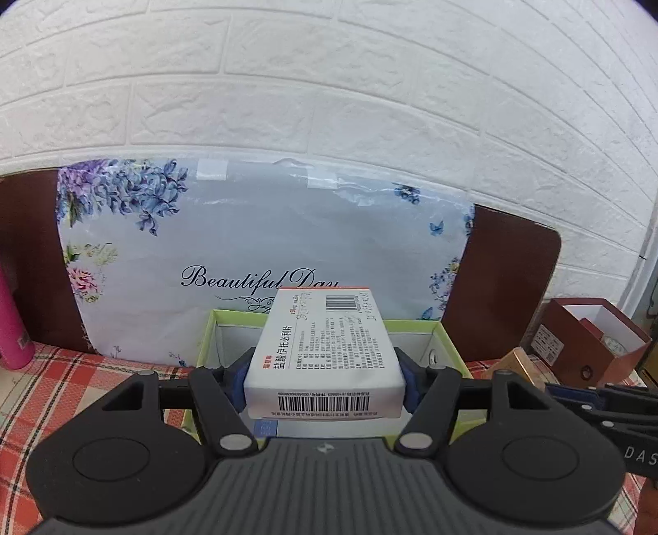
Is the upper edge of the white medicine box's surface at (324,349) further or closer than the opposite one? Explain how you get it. Normal (right, down, forward): (0.01, -0.95, -0.32)
Result: Further
